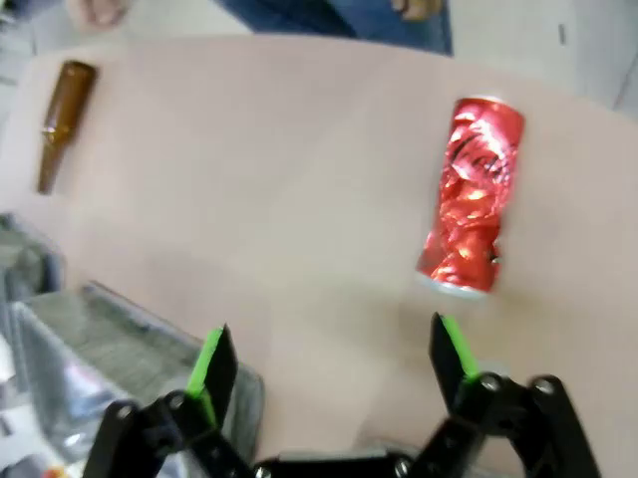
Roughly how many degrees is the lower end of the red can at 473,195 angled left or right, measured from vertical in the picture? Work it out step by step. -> Ends: lower 451,292; upper 489,97
Result: left by 11°
